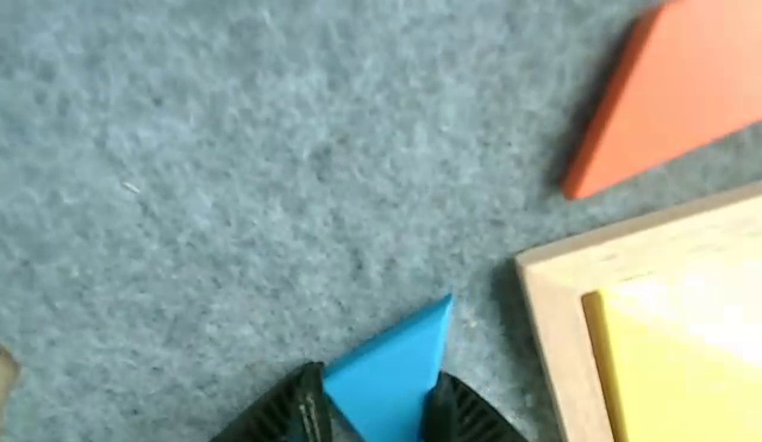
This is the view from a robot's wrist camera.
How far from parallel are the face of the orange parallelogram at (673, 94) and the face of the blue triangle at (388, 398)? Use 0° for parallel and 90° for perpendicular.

2°

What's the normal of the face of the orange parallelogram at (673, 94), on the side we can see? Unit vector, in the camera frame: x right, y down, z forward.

(-0.06, 0.22, -0.97)

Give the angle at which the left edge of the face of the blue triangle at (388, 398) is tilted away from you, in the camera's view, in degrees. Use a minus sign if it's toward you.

1

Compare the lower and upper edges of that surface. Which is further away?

the lower edge

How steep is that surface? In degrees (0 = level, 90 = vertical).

1°

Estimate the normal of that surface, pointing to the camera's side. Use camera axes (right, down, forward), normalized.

(-0.03, 0.23, -0.97)

